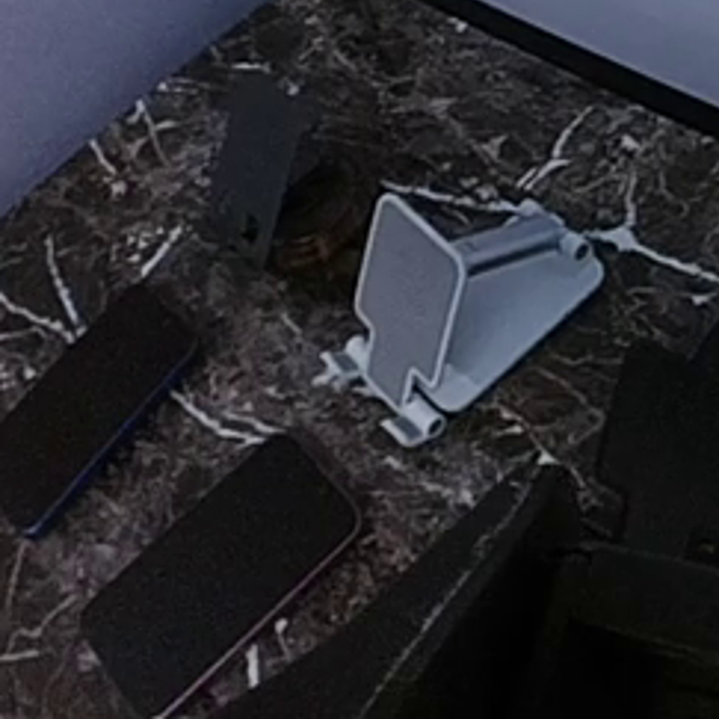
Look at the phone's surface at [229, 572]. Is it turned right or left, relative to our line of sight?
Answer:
left
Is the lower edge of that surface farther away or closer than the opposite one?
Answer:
closer
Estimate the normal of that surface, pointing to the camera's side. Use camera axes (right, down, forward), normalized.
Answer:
(-0.36, -0.50, -0.79)
